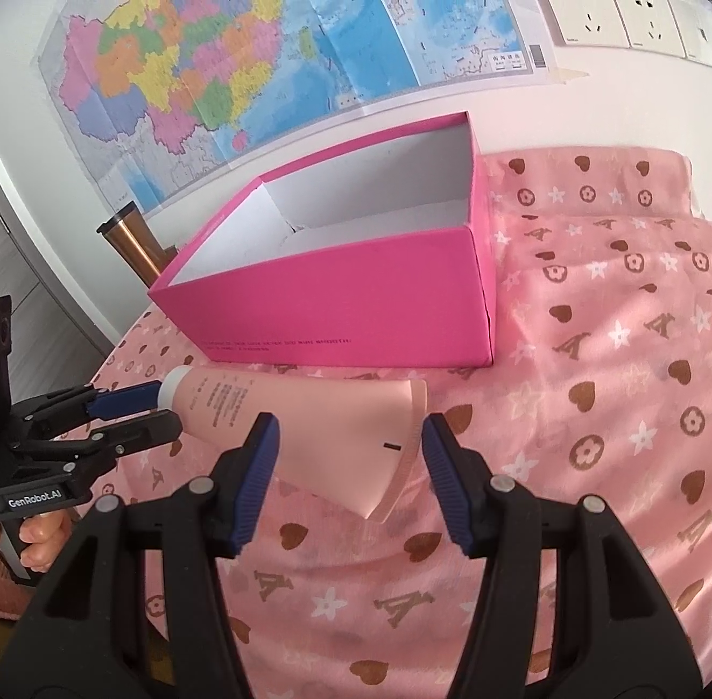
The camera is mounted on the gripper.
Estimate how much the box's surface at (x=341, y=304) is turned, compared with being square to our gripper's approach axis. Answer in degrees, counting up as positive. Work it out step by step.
Normal (right, down, forward): x=-0.29, y=0.79, z=-0.54
Fingers: x=-0.02, y=-0.29, z=0.96
Result: -39
